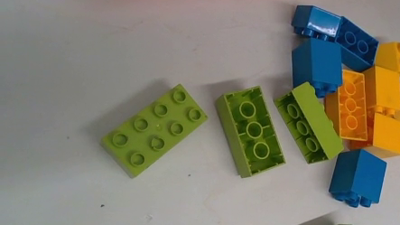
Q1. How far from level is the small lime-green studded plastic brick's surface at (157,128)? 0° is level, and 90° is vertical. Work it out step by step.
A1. Normal (right, down, forward): [0.29, -0.24, -0.93]
Up: [0.27, -0.24, -0.93]
Result: 1 deg

